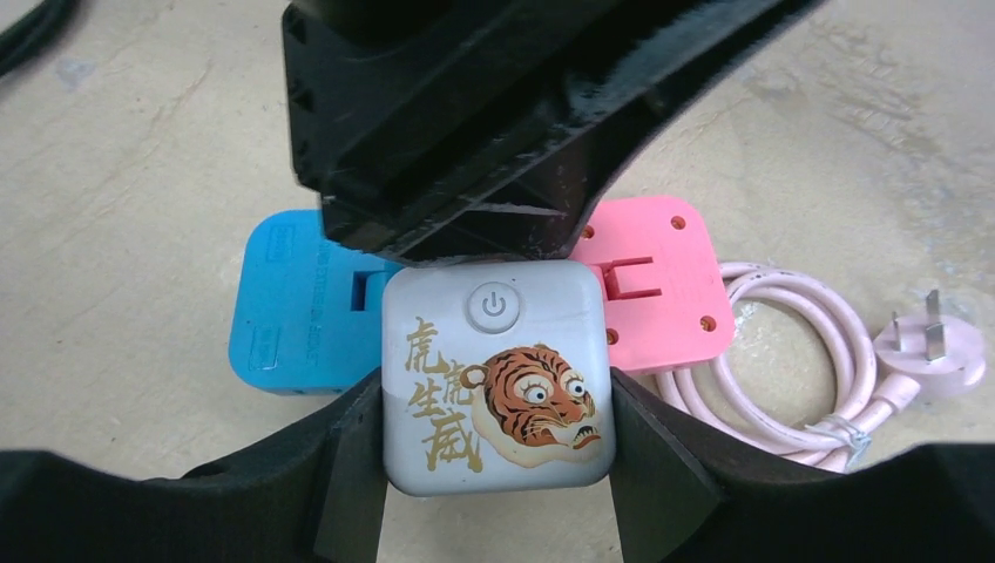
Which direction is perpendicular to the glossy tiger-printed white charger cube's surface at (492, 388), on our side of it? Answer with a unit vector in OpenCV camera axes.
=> (0.04, -0.24, -0.97)
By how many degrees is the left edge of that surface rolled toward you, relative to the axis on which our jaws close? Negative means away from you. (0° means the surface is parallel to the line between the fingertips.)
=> 3
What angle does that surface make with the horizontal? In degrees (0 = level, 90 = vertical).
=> 2°
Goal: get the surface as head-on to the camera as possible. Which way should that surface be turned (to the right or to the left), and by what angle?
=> turn it left by 2°
